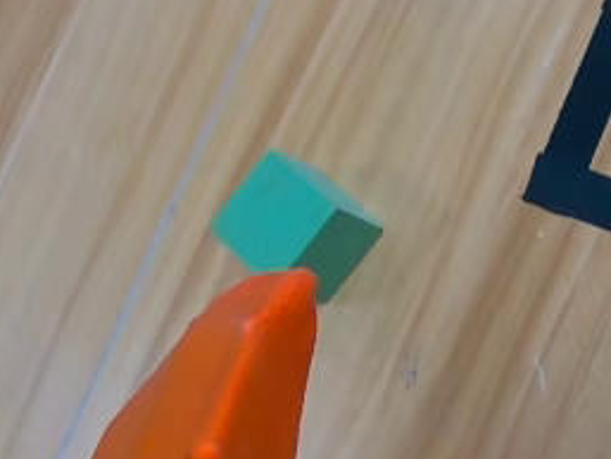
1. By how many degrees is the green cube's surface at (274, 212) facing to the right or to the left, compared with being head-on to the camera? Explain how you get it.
Normal (right, down, forward): x=-0.51, y=-0.21, z=-0.83
Result: 33° to the left
